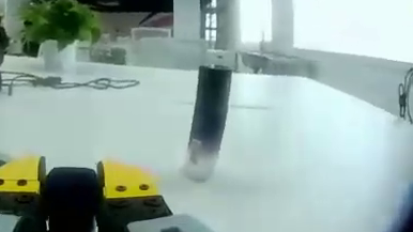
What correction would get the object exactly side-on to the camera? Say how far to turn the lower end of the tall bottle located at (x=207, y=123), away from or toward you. Turn it 21 degrees toward me.
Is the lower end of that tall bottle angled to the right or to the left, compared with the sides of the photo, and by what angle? 10 degrees left.
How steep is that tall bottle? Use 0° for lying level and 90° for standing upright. 88 degrees.
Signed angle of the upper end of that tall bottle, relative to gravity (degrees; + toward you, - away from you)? -1
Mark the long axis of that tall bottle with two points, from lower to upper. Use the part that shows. (x=194, y=180) and (x=215, y=66)
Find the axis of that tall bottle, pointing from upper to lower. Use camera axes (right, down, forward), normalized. (-0.13, 0.94, 0.30)
